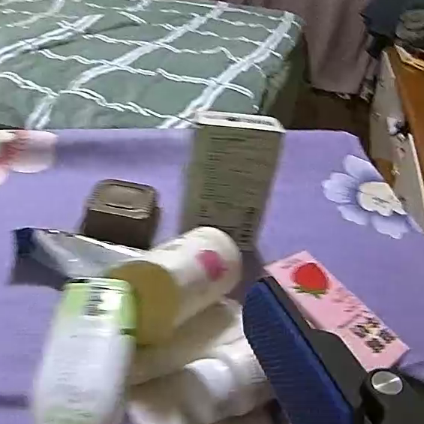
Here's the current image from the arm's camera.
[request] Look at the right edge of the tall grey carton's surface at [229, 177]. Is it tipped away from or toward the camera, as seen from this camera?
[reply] away
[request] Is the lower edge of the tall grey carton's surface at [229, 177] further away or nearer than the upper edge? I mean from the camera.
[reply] further away
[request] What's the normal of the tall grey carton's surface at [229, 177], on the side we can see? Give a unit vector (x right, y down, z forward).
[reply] [0.16, 0.55, -0.82]
